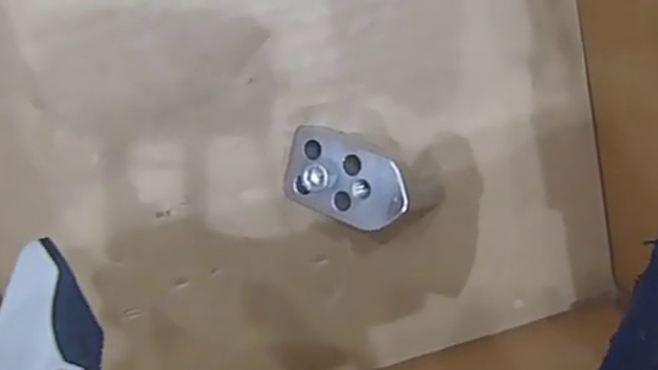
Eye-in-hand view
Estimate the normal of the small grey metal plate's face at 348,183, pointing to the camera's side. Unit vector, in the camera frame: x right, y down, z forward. [-0.35, 0.18, -0.92]
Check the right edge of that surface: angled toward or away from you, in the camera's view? Toward
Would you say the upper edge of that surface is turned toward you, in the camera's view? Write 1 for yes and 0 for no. 1
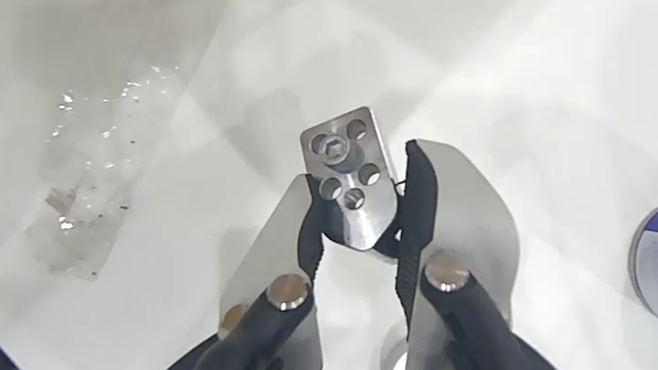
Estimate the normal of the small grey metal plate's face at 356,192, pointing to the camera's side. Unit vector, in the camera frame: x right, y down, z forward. [-0.08, -0.15, -0.99]
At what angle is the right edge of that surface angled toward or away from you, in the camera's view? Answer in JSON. {"direction": "toward", "degrees": 1}
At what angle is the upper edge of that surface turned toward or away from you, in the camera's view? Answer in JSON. {"direction": "away", "degrees": 7}
